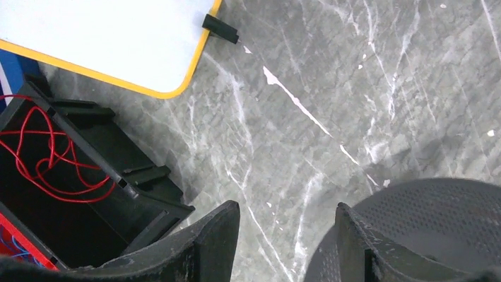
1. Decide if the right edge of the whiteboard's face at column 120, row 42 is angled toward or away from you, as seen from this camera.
away
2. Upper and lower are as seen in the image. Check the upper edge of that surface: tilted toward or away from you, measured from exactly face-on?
toward
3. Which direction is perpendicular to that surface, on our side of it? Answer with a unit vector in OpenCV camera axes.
x=0.56, y=0.39, z=-0.73
